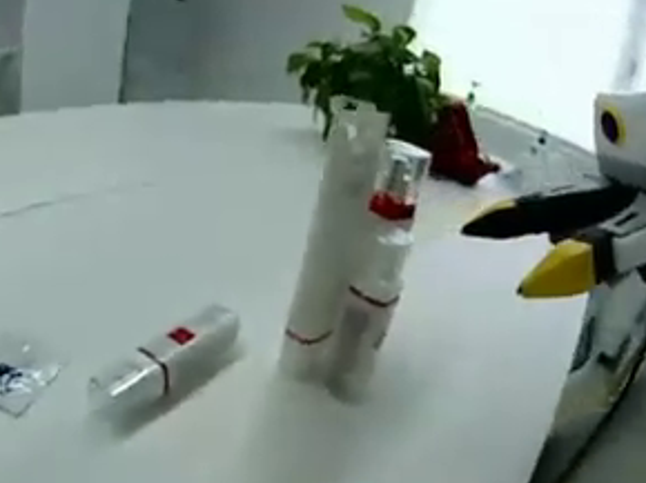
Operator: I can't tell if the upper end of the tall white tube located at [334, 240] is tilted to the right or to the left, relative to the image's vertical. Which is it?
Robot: Right.
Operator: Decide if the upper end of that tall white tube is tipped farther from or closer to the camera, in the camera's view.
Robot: Closer.
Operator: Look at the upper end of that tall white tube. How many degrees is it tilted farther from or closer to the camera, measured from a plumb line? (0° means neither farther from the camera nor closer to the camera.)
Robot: 3° farther.
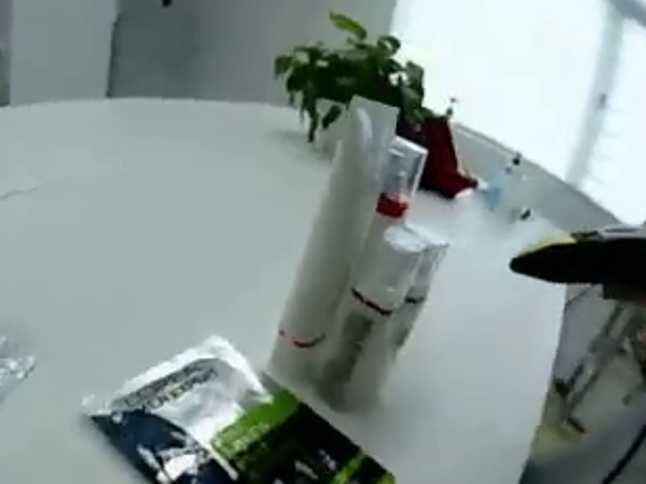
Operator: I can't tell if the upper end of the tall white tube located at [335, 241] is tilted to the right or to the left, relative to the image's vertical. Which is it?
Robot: Right.
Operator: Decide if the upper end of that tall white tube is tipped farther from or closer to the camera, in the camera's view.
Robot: Closer.
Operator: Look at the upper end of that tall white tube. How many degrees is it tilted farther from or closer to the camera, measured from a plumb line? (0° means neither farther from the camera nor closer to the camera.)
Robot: 2° farther.
